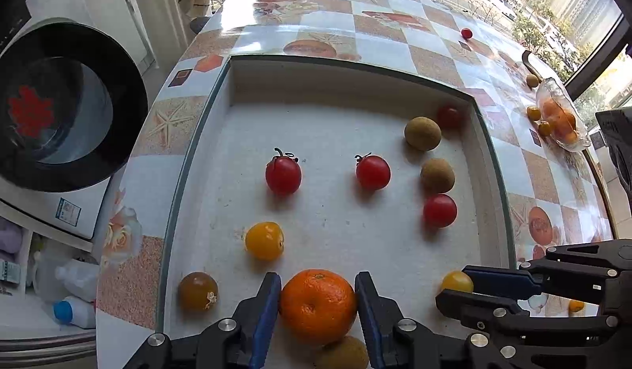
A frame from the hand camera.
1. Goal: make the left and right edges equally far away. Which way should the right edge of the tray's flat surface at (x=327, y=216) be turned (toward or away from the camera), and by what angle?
Turn it 8 deg toward the camera.
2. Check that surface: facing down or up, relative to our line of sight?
Up.
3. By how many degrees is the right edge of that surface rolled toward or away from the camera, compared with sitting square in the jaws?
4 deg away.
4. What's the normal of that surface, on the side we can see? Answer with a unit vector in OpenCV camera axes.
(0.08, -0.43, -0.90)
